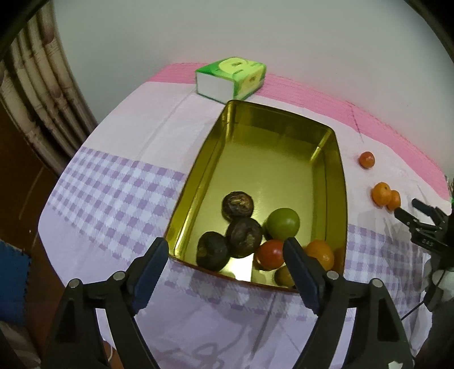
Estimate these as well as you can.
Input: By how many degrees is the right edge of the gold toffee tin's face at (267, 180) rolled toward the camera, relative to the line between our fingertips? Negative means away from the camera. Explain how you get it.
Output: Normal (right, down, forward): x=0.04, y=-0.50, z=-0.86
Line between the fingertips: x=1.00, y=0.01, z=0.02
Result: -1
